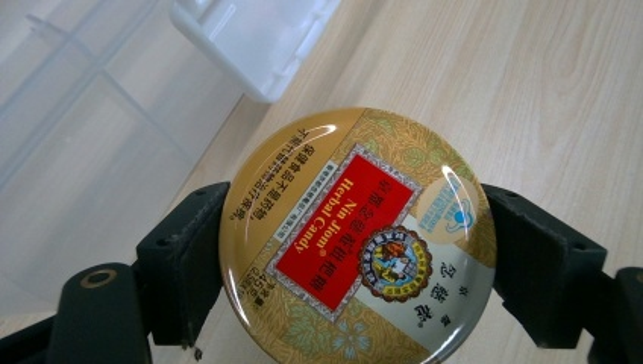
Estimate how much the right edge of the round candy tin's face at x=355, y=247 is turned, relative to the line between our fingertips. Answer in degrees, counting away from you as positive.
0

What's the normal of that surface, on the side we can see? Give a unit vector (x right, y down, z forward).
(-0.01, -0.20, -0.98)

